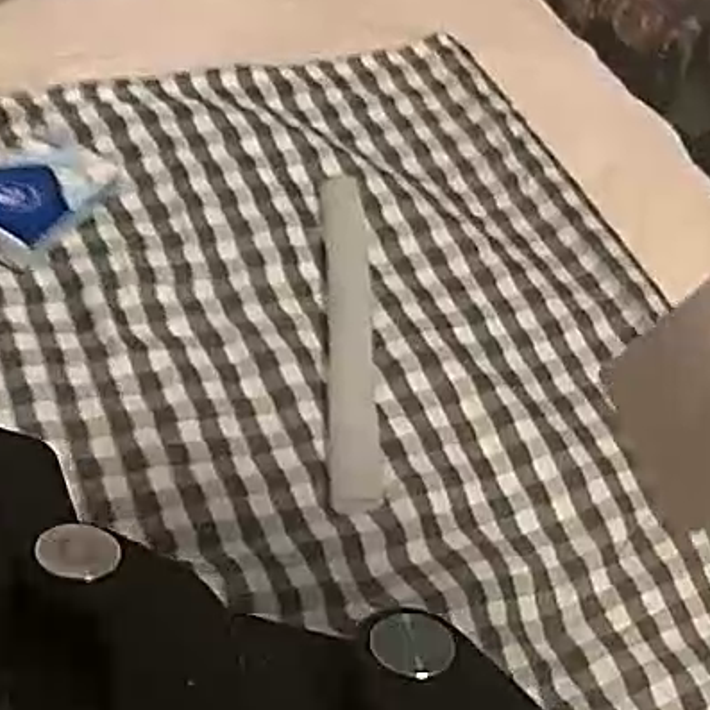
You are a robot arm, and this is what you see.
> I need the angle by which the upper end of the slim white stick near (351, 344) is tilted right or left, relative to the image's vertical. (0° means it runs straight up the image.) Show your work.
Ends: upper (340, 175); lower (355, 514)
Result: 2° left
